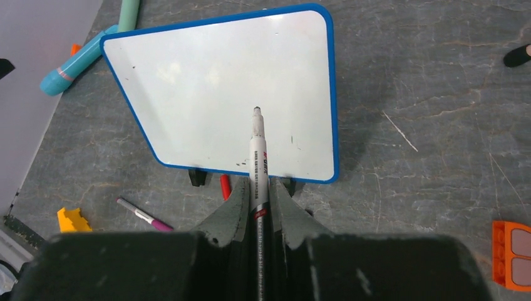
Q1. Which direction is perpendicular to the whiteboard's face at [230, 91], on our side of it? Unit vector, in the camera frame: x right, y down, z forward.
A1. (-0.35, 0.59, -0.73)

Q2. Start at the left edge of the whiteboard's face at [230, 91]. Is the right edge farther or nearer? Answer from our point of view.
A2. nearer

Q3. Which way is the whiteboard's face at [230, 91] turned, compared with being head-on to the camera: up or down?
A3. down

